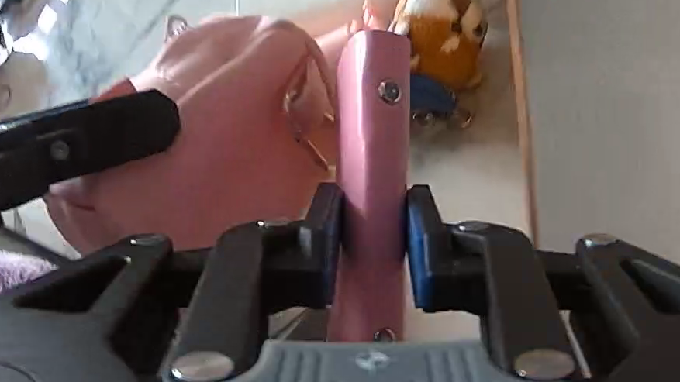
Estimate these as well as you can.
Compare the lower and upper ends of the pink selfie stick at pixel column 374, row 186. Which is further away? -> The upper end.
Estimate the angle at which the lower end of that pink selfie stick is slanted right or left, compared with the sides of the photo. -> Left by 1 deg.
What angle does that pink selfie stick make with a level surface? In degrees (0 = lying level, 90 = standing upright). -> 10 deg.
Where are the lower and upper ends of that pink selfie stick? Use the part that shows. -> column 372, row 341 and column 376, row 30
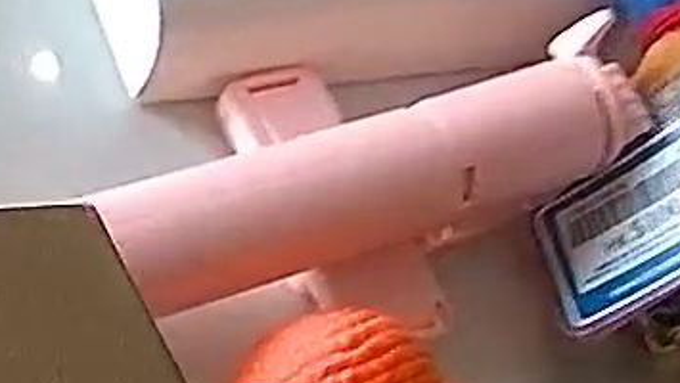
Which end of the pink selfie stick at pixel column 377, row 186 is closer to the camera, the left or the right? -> The left end.
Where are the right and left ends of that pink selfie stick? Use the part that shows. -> column 641, row 99 and column 110, row 268
